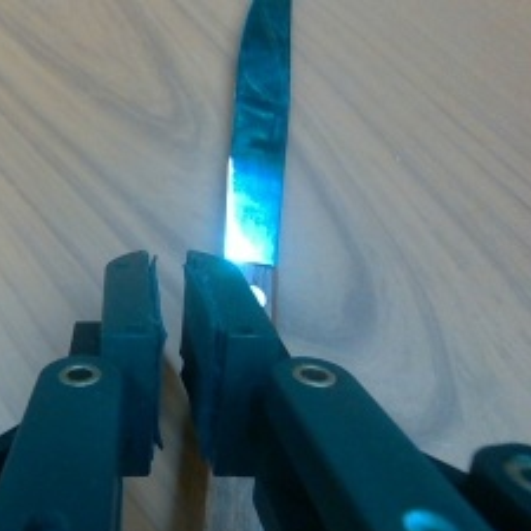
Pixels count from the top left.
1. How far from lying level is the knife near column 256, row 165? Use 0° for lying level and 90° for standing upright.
0 deg
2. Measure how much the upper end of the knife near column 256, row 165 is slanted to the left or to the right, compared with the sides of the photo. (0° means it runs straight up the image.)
to the right by 4 deg
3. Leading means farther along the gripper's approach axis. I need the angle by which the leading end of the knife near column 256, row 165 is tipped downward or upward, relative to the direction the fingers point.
upward by 51 deg
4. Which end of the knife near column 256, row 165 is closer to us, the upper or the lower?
the lower end
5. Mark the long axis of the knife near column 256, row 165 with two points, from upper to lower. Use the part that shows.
column 266, row 0 and column 246, row 311
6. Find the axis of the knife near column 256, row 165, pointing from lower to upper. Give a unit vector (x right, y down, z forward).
(0.04, -0.91, 0.42)
